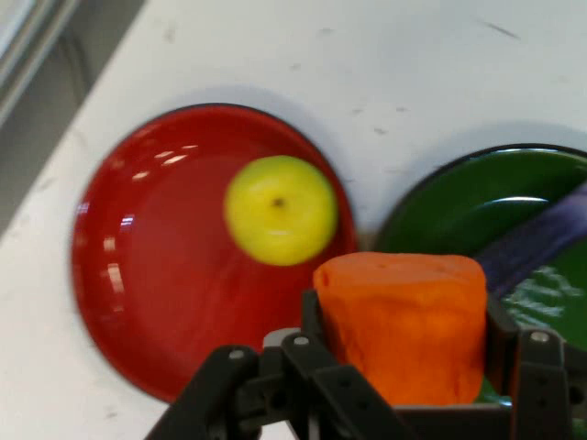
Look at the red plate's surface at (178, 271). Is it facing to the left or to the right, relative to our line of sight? Left.
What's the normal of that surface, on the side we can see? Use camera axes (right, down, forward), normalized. x=-0.20, y=-0.15, z=-0.97
